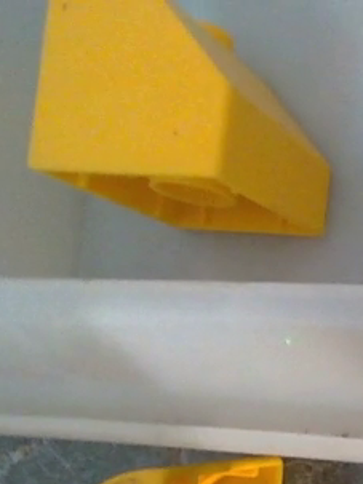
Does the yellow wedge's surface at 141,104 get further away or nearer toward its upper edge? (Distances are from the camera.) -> further away
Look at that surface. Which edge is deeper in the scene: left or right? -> left
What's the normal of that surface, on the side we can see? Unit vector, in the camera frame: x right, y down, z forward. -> (-0.59, -0.21, -0.78)
